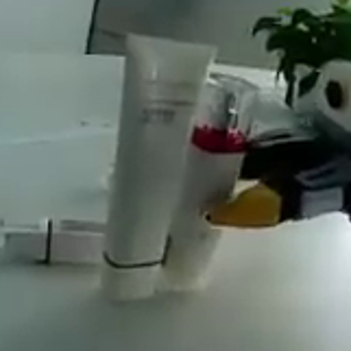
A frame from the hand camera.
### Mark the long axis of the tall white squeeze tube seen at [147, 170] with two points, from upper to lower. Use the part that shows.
[174, 39] and [123, 301]

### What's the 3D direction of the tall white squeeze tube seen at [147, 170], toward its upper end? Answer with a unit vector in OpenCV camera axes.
(0.20, -0.91, -0.35)

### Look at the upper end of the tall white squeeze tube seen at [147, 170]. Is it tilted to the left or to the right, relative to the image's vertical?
Right

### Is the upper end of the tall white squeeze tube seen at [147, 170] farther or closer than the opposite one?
Closer

